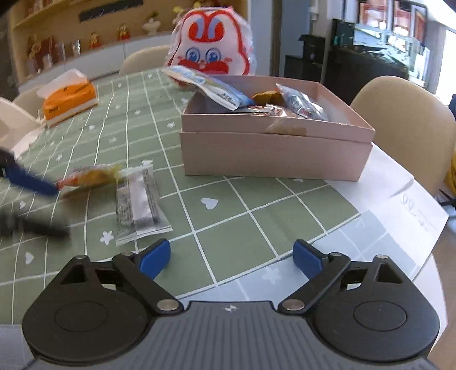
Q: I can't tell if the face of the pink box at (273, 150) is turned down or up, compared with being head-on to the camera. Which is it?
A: Down
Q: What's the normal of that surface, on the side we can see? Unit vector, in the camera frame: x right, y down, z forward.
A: [-0.04, 0.61, -0.79]
